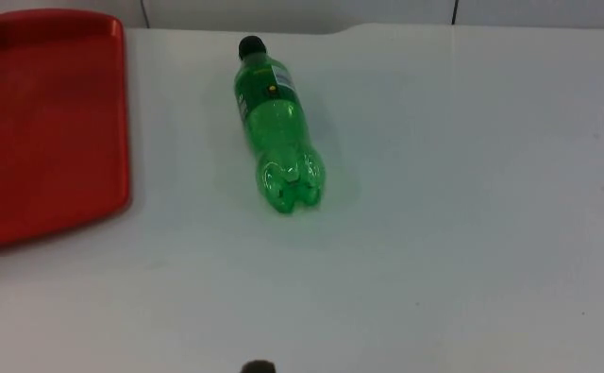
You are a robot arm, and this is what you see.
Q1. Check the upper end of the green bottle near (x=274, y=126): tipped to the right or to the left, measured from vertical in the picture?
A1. Left.

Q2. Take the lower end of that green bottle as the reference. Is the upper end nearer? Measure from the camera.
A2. No.

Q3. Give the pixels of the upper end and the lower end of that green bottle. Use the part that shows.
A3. (x=247, y=36) and (x=300, y=209)

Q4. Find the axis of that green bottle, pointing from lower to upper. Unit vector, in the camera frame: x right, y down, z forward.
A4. x=-0.24, y=-0.75, z=0.62

